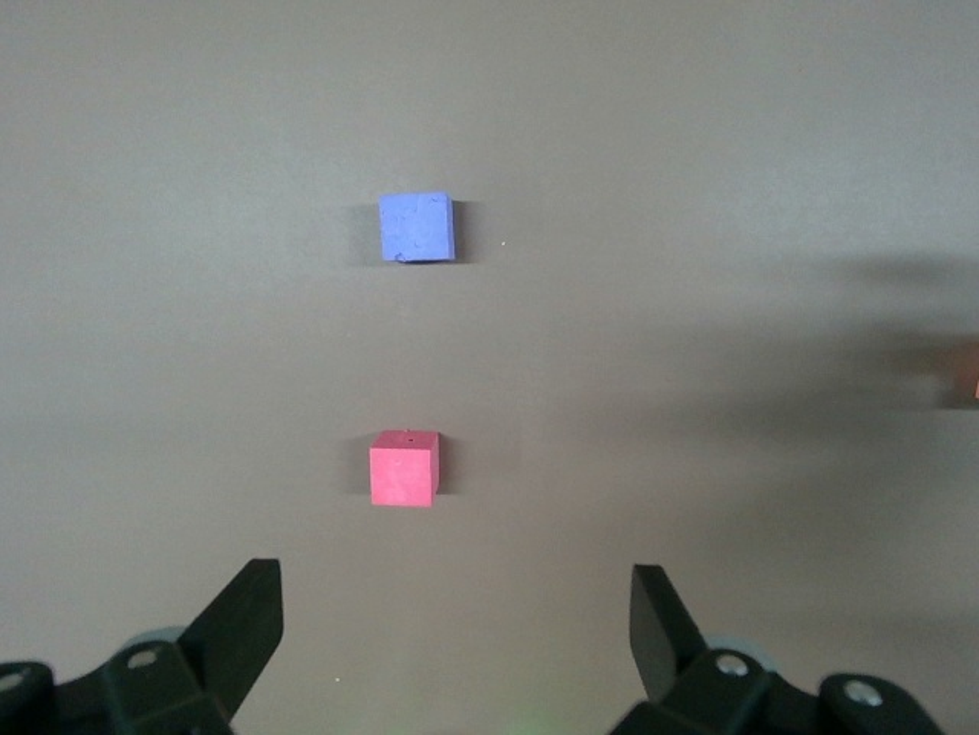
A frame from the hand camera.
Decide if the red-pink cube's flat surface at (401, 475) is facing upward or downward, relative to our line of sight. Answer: Down
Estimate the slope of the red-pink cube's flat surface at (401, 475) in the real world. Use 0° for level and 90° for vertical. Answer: 8°
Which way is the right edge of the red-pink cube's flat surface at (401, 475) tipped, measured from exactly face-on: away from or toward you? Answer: Toward
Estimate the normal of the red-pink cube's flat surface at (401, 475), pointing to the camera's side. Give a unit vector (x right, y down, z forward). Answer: (-0.18, 0.20, -0.96)
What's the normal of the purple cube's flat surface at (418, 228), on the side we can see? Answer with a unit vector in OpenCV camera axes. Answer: (-0.03, 0.19, -0.98)
